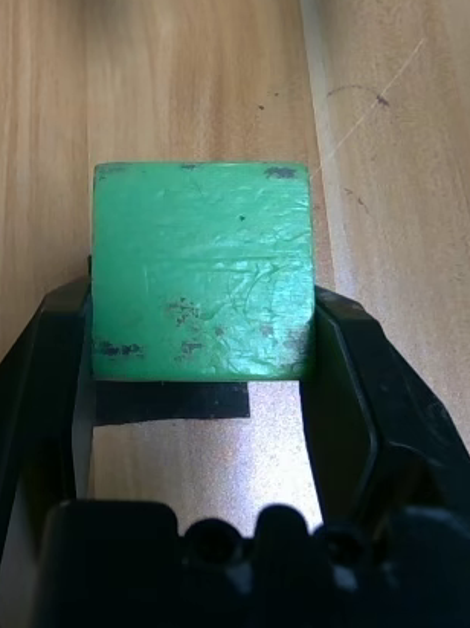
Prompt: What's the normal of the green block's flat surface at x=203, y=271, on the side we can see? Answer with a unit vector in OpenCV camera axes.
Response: [0.11, -0.04, -0.99]

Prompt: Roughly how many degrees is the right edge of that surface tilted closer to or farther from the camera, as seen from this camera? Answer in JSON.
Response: {"direction": "farther", "degrees": 3}

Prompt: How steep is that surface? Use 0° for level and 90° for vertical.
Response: 10 degrees

